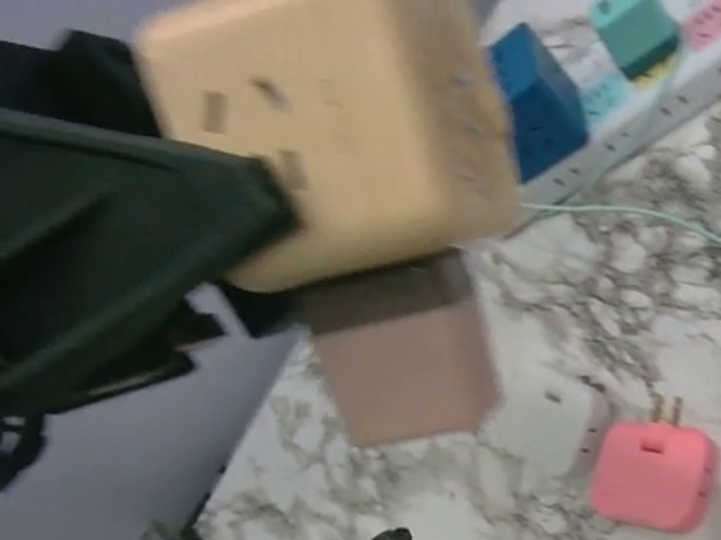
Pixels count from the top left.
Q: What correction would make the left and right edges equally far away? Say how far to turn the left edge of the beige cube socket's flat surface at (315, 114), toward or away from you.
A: turn it 28° toward me
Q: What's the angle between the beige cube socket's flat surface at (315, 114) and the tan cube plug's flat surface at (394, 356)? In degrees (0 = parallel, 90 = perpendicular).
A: 5°
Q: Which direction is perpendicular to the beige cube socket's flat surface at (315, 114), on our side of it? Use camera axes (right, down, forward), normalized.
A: x=-0.44, y=0.11, z=-0.89
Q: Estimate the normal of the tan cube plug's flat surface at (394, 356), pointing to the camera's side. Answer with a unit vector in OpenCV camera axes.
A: x=-0.44, y=0.20, z=-0.87
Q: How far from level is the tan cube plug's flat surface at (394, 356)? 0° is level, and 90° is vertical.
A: 47°
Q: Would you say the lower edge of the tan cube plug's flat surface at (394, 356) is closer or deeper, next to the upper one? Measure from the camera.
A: deeper
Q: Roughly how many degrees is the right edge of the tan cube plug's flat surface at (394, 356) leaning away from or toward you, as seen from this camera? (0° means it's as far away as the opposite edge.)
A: 25° toward
